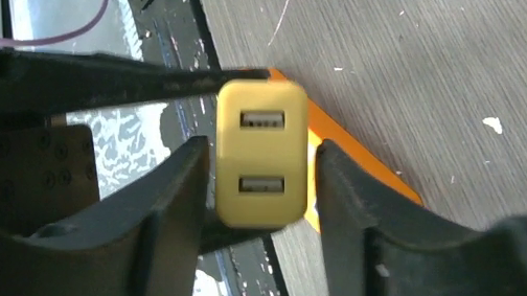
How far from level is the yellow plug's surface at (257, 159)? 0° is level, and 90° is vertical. 48 degrees.
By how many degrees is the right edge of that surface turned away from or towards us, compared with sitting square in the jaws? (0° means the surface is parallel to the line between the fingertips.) 0 degrees.
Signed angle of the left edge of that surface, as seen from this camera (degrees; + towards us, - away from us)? -2
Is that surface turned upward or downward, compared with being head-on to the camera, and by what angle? Down by 3 degrees.
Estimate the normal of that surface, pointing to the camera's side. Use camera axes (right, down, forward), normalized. [-0.02, 0.03, -1.00]
